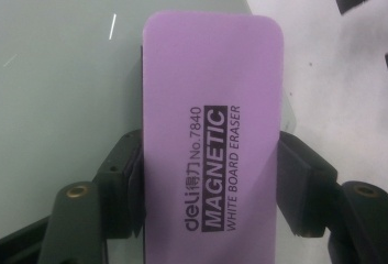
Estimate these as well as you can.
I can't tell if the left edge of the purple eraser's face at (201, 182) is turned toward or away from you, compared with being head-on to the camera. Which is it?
Toward.
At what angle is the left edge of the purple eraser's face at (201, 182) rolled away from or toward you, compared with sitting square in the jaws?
Toward by 7 degrees.
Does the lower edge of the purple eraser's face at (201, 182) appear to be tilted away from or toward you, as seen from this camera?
Away.
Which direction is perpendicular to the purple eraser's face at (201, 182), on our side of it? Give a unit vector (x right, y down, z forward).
[0.17, 0.08, -0.98]
